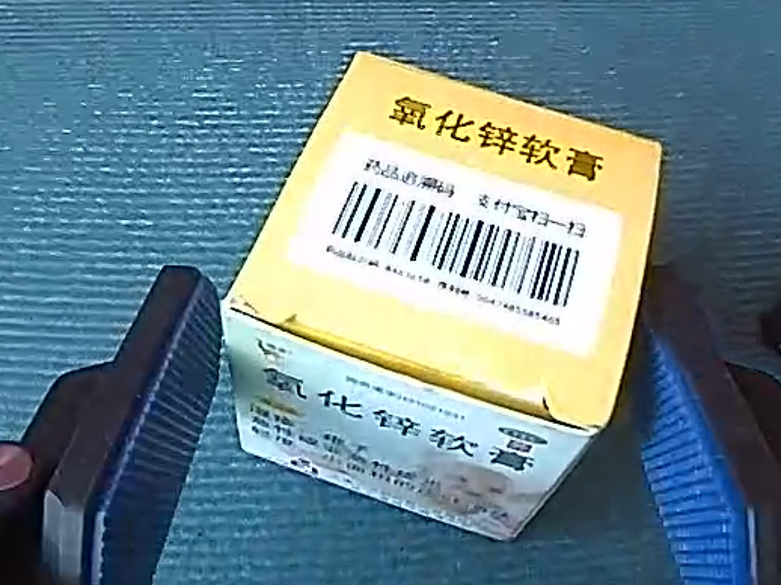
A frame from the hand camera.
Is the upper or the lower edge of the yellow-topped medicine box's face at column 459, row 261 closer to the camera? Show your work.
Normal (right, down, forward): x=0.07, y=-0.42, z=-0.91
Result: the lower edge
